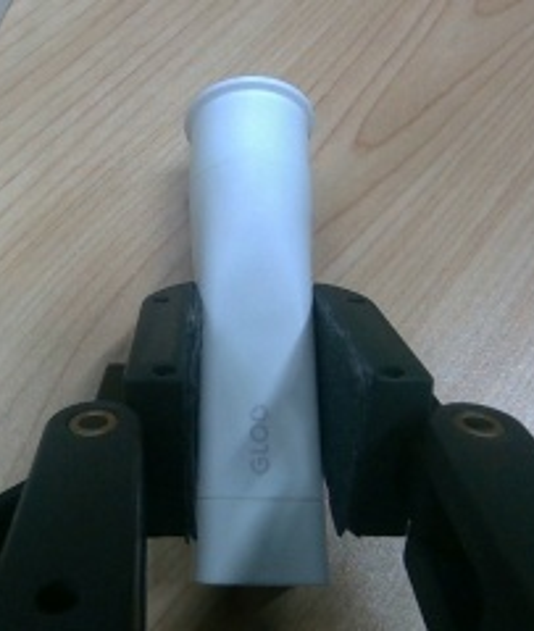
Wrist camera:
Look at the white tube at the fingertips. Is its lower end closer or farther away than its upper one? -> closer
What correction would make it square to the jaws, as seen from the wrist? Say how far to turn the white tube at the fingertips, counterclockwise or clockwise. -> 0°
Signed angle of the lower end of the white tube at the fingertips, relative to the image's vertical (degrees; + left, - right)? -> -2
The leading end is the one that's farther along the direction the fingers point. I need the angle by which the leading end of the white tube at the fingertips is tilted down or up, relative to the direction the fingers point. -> 57° up
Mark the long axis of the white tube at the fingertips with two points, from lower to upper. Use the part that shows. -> (265, 585) and (250, 76)
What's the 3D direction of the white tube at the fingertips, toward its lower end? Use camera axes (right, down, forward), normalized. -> x=0.03, y=0.96, z=-0.26
